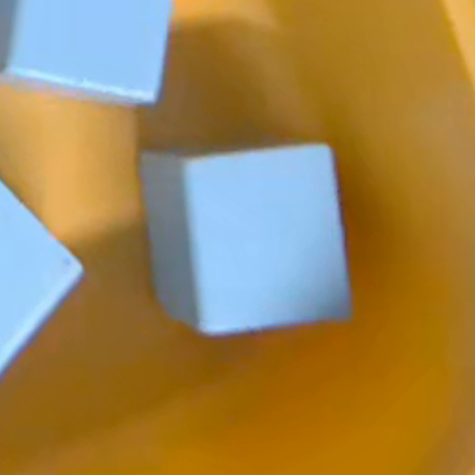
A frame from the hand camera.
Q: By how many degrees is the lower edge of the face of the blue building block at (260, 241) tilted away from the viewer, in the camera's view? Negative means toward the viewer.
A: 7
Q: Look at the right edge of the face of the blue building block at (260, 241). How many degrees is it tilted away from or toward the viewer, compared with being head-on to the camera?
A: 19 degrees away from the viewer
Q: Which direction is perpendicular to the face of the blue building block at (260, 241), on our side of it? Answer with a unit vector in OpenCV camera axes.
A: (0.31, 0.11, -0.94)
